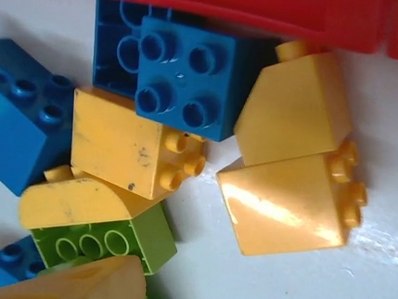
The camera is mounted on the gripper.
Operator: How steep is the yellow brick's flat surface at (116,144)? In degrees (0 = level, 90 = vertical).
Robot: 1 degree.
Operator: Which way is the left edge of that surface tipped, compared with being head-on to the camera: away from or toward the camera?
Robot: Away.
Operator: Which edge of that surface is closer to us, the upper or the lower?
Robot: Upper.
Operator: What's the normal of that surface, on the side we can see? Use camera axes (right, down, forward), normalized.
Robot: x=-0.51, y=0.27, z=-0.82
